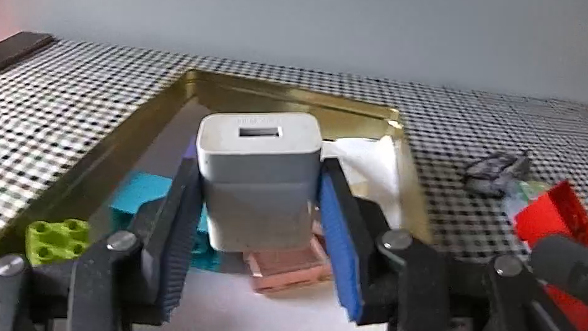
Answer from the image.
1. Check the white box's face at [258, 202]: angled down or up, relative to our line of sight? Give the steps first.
Normal (right, down, forward): [0.09, 0.67, -0.74]
Result: down
